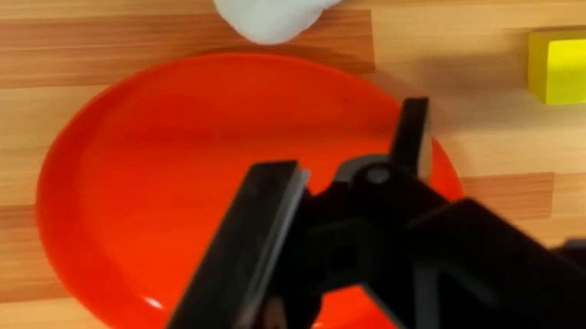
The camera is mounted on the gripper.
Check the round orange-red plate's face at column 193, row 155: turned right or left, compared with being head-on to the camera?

left

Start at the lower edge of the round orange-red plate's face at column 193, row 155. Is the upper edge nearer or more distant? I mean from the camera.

nearer

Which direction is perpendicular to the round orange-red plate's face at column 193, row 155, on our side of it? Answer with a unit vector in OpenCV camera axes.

x=-0.17, y=0.62, z=-0.77

